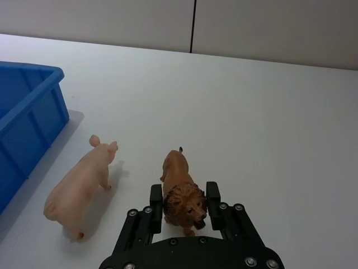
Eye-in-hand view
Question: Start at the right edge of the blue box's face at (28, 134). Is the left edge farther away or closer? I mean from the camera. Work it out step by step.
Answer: Normal (right, down, forward): x=0.99, y=0.15, z=0.03
Result: Closer.

